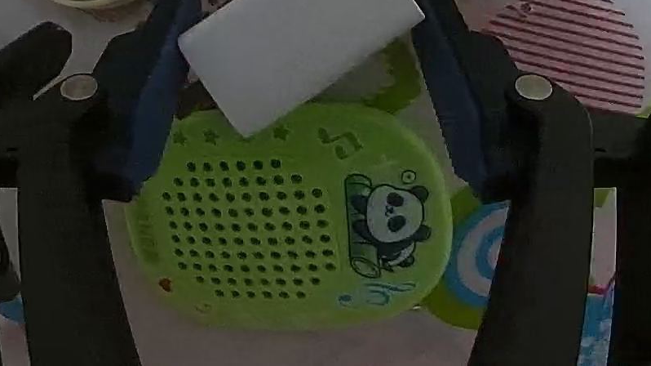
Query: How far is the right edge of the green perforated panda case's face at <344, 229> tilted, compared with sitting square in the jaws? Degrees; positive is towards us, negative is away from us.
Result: 9
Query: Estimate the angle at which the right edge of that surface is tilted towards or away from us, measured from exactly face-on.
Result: 5° towards us
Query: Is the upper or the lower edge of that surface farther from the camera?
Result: The lower edge
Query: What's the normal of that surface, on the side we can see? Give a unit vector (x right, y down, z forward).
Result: x=-0.12, y=0.34, z=-0.93
